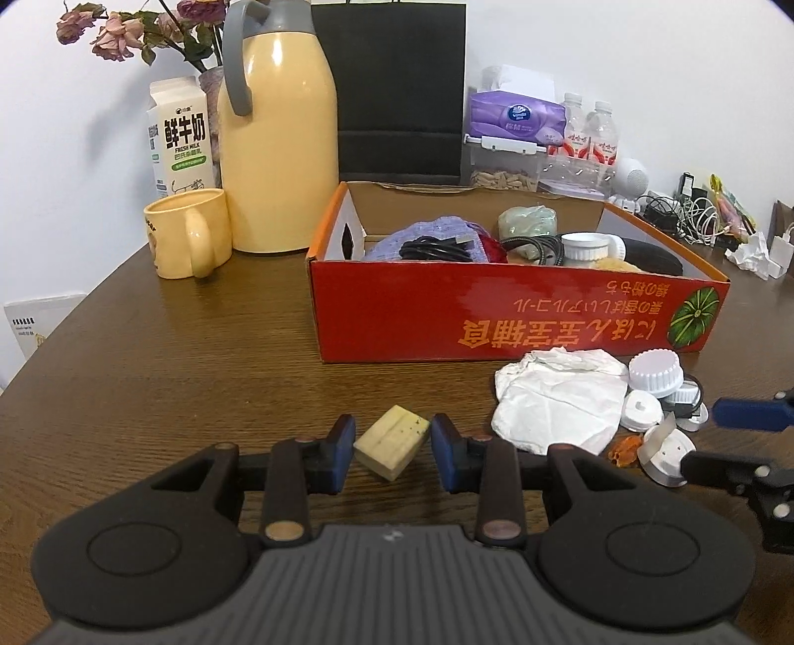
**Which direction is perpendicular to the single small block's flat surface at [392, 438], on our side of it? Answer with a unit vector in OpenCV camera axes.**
(0.06, -0.84, -0.54)

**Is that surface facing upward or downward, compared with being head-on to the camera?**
up

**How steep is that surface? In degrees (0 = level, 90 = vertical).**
3 degrees

